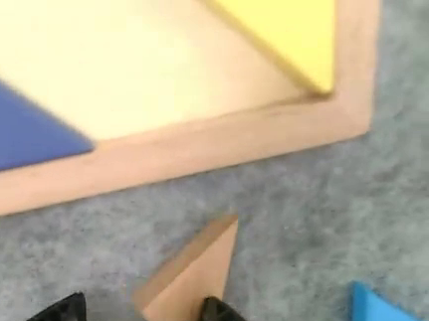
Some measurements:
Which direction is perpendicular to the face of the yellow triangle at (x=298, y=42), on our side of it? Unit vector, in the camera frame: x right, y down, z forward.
(0.33, 0.33, -0.88)

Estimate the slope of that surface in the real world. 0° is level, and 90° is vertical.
1°

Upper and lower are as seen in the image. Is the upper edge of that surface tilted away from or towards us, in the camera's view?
towards us

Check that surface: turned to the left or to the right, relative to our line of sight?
to the right

